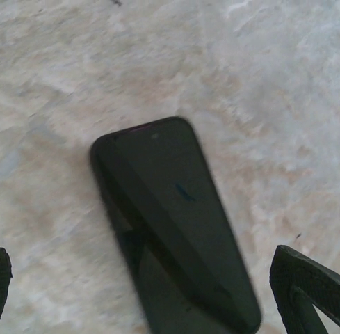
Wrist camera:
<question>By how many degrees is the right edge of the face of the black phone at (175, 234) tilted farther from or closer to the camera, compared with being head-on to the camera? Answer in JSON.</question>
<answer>{"direction": "farther", "degrees": 25}</answer>
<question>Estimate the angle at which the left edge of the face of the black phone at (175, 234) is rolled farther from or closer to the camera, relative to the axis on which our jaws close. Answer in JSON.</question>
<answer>{"direction": "closer", "degrees": 18}</answer>
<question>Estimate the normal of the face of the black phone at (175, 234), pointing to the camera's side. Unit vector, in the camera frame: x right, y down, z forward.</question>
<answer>x=0.40, y=-0.19, z=-0.89</answer>
